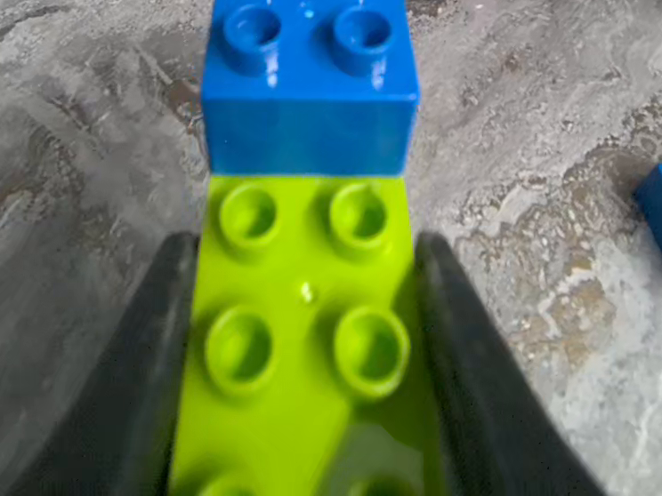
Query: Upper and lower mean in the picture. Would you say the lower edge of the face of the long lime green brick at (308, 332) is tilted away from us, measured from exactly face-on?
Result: no
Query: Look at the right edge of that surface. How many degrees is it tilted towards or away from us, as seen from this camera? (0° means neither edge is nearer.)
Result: away by 3 degrees
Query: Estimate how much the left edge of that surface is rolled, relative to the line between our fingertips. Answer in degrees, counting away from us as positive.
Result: -3
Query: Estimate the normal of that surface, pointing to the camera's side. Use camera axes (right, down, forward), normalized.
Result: x=0.07, y=-0.47, z=-0.88
